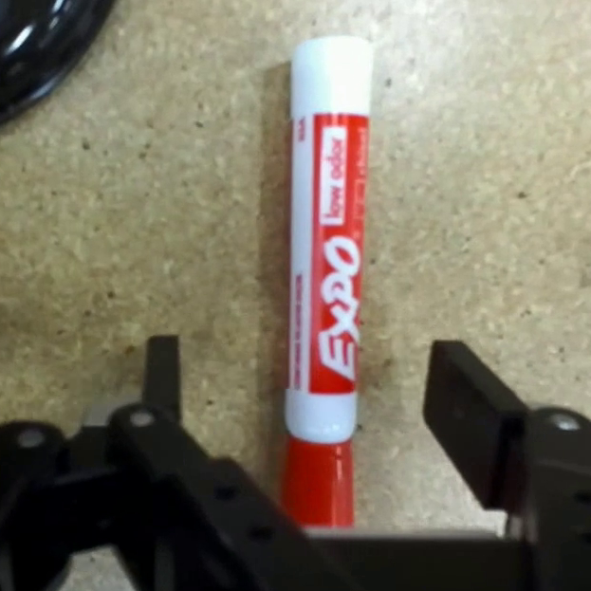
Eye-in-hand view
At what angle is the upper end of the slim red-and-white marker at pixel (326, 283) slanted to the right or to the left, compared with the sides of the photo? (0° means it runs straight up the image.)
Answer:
To the right by 3°
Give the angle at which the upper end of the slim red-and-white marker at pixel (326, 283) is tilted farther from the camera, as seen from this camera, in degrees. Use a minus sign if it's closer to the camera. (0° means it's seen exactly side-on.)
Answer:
-8
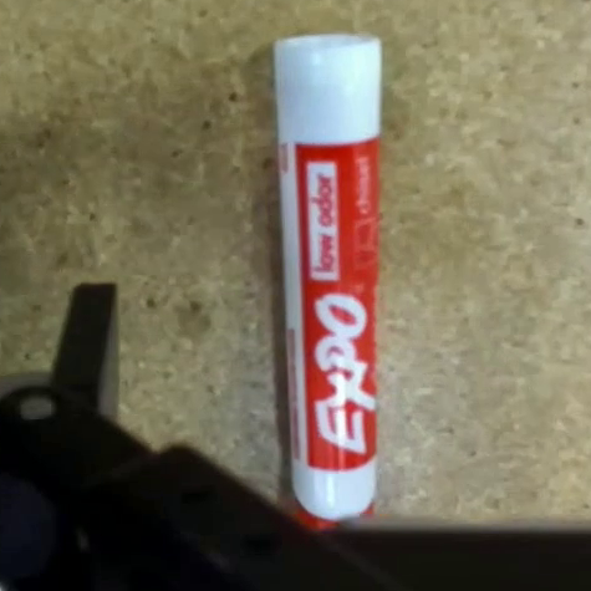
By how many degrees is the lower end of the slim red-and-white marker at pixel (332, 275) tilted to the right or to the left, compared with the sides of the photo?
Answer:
To the right by 1°
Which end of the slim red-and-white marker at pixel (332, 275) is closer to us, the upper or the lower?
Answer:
The upper end
